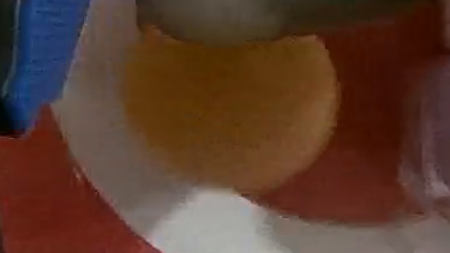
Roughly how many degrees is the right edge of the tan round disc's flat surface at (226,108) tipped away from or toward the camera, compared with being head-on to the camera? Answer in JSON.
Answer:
{"direction": "away", "degrees": 5}
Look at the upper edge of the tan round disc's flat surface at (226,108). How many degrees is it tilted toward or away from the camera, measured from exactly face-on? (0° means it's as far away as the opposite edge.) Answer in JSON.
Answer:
{"direction": "toward", "degrees": 9}
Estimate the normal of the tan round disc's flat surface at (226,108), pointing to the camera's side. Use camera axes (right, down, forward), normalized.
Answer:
(0.08, 0.18, -0.98)
